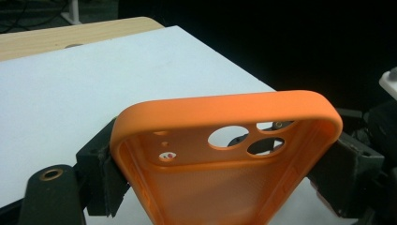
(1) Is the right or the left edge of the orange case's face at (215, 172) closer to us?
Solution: left
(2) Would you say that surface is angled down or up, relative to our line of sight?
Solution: down
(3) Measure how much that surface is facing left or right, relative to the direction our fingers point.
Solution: 5° right
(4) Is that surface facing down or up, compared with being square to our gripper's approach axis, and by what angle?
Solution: 23° down
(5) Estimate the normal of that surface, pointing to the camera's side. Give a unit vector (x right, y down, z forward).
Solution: (0.08, 0.66, -0.74)
